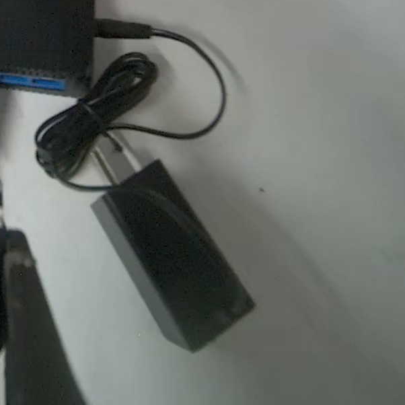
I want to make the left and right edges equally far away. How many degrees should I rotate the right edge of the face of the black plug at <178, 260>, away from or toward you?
turn it toward me by 13°

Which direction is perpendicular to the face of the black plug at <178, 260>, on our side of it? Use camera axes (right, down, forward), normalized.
(0.27, -0.13, -0.95)

